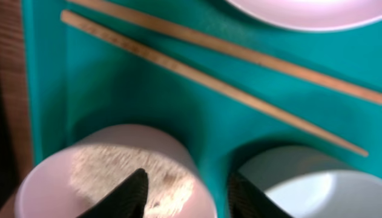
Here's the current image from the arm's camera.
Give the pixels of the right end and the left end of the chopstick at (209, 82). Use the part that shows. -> (368, 154) and (61, 15)
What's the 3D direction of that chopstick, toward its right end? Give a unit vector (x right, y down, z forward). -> (0.91, 0.38, 0.19)
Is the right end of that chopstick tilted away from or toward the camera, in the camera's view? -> away
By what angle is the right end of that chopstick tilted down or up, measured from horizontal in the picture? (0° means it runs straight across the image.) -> down by 24 degrees
